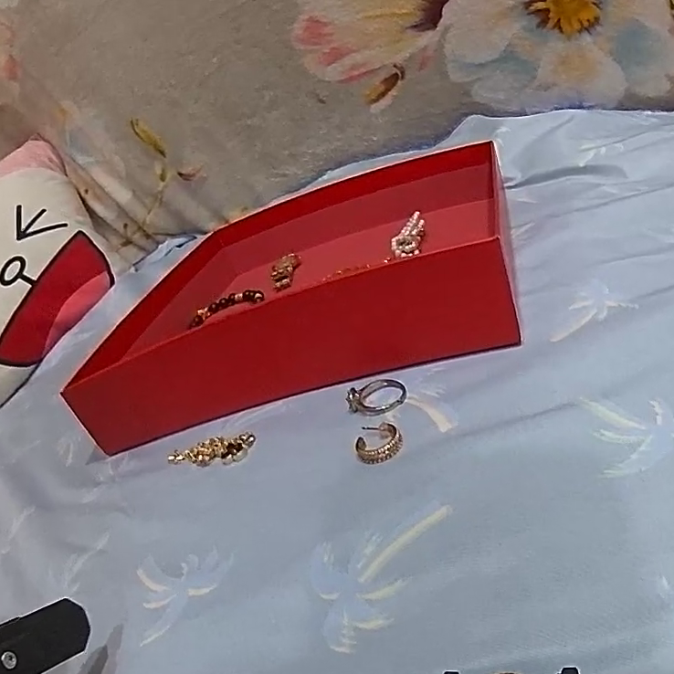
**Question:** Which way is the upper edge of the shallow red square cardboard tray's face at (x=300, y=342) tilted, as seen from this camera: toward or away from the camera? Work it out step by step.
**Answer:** Normal (right, down, forward): x=-0.19, y=0.50, z=-0.84
Result: Toward the camera

